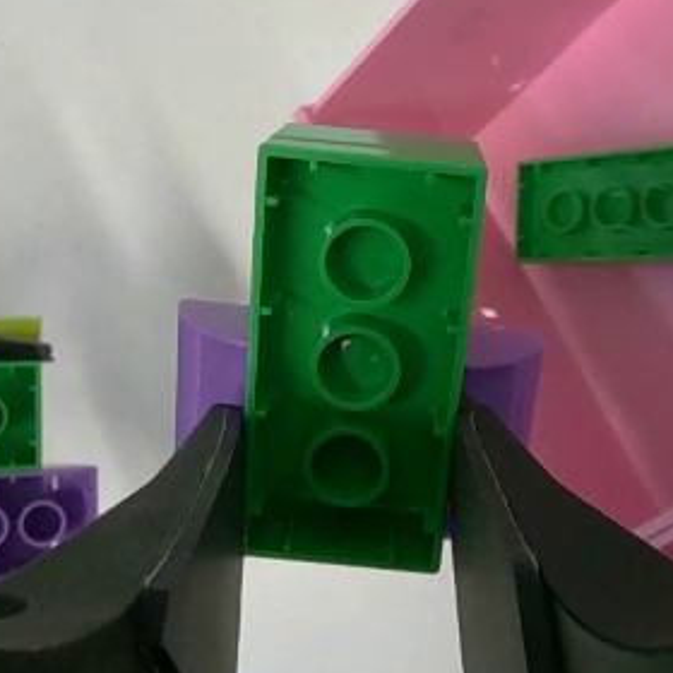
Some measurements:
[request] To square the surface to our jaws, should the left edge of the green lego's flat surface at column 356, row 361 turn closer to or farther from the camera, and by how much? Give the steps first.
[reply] Normal (right, down, forward): (-0.06, 0.27, -0.96)
Line between the fingertips: (1.00, -0.01, -0.03)
Result: turn it closer to the camera by 2°
